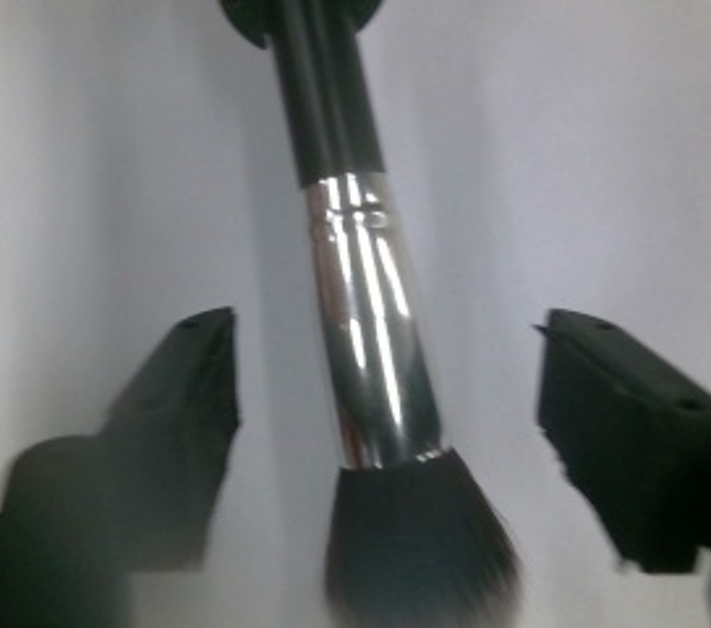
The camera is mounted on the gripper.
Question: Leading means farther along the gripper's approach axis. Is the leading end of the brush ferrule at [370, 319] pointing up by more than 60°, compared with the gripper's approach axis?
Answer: yes

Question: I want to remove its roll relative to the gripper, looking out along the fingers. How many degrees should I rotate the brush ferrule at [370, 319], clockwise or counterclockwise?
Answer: turn it clockwise by 10°

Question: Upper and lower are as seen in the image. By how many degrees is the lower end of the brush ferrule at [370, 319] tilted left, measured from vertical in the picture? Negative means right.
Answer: -9

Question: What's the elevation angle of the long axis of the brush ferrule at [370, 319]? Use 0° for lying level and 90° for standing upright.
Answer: 2°

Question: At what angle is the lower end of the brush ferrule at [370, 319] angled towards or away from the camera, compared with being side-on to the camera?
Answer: towards by 3°

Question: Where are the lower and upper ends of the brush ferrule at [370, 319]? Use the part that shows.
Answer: [393, 465] and [346, 173]

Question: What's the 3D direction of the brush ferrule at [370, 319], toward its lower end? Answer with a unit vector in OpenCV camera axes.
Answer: x=0.16, y=0.99, z=-0.06

